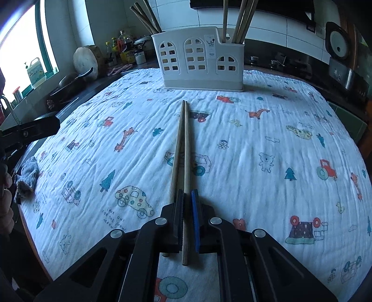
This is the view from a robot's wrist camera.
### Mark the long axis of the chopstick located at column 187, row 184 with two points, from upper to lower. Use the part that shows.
column 187, row 101 and column 186, row 265

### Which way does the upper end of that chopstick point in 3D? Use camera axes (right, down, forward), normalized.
[0.00, -0.73, 0.68]

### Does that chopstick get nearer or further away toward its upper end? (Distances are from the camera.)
further away

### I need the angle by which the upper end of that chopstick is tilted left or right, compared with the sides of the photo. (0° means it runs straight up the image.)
0 deg

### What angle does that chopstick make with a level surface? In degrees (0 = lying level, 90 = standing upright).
1 deg

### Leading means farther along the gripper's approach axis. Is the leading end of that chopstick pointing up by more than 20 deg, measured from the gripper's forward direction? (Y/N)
Y

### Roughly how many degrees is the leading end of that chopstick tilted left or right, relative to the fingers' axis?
1 deg right

